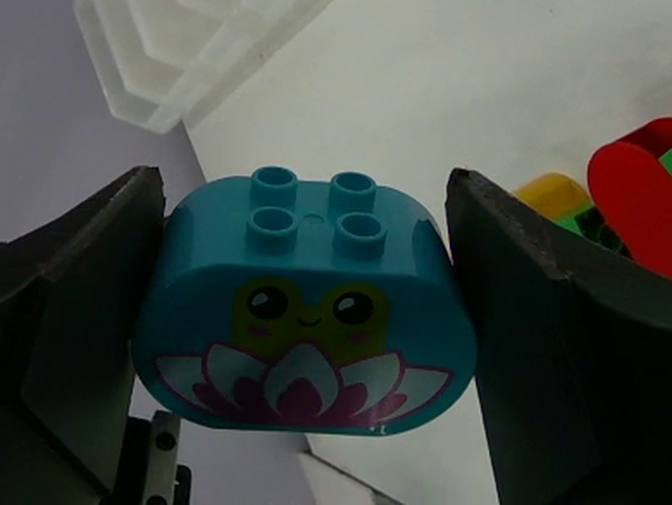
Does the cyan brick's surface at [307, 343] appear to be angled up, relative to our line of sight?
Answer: No
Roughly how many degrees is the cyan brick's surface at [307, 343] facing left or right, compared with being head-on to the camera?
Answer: Right by 1 degree
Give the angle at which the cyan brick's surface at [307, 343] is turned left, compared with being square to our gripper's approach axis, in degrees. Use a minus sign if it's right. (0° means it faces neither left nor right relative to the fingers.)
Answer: -2
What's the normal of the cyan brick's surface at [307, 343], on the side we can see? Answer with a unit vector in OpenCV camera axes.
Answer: x=0.05, y=0.61, z=-0.79
